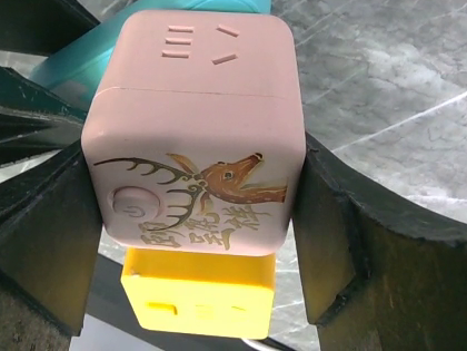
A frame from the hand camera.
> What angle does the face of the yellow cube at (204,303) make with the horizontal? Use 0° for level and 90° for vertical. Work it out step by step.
Normal (right, down, forward): [-0.12, 0.76, -0.64]
Up: [-0.21, 0.70, -0.68]
Result: 6 degrees
